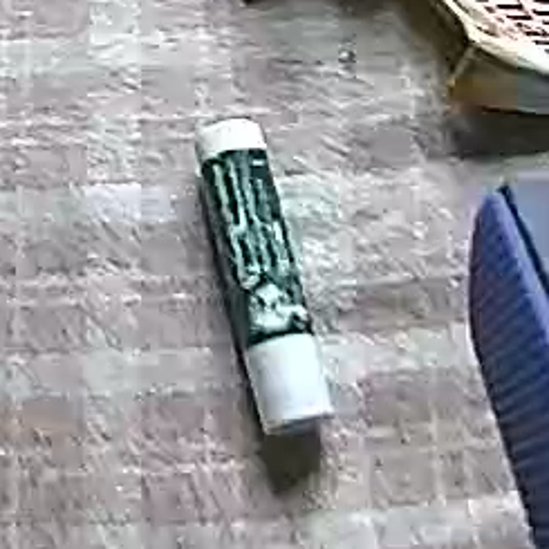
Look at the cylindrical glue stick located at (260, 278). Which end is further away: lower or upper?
the upper end
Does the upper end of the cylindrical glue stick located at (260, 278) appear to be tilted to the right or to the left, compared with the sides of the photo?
to the left
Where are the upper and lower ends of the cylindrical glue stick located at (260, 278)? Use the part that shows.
(221, 121) and (299, 434)
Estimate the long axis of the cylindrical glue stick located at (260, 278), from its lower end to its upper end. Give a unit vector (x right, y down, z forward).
(-0.23, -0.93, 0.29)
